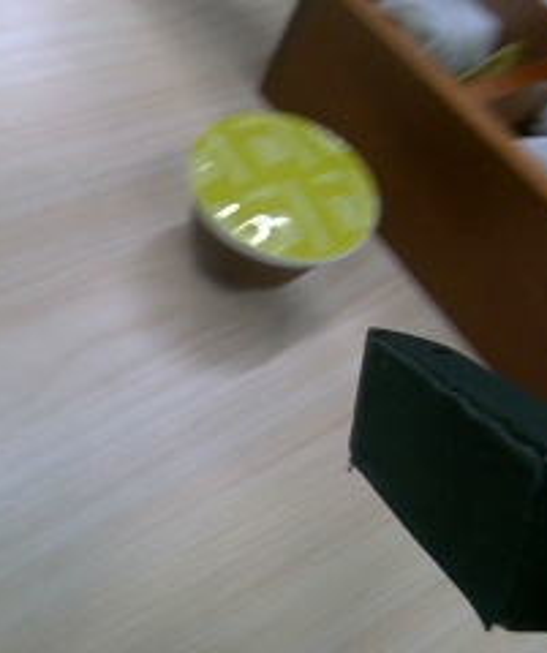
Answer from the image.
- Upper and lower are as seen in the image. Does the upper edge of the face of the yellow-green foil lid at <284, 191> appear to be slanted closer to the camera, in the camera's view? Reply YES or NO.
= NO
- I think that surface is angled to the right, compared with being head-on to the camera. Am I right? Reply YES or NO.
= YES
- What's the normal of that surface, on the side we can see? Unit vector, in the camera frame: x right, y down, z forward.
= [0.38, -0.45, -0.81]
